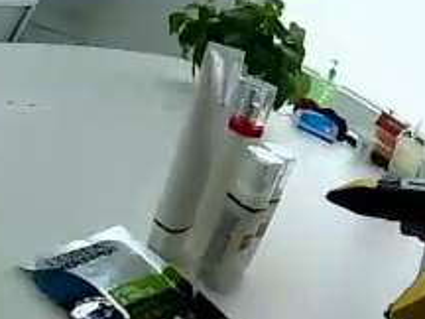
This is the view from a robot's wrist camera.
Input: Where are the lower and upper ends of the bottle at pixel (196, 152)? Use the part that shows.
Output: (158, 256) and (226, 46)
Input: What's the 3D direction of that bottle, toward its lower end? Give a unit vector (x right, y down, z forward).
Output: [-0.34, 0.89, 0.31]
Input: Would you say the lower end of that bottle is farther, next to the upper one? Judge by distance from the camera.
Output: yes
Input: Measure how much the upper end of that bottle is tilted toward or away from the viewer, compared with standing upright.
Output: 0°
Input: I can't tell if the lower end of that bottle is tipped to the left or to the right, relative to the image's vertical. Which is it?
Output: left
